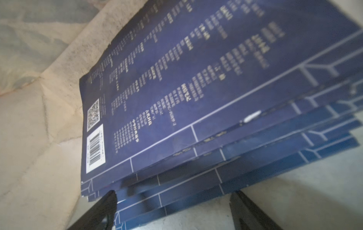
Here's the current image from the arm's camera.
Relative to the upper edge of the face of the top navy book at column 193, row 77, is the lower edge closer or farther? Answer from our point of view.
closer

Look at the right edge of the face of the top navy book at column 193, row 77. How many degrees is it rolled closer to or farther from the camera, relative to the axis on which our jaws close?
32 degrees closer

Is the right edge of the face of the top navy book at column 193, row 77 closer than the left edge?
yep

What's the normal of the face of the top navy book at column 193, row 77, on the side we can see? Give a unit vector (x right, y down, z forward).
(-0.48, -0.28, -0.83)

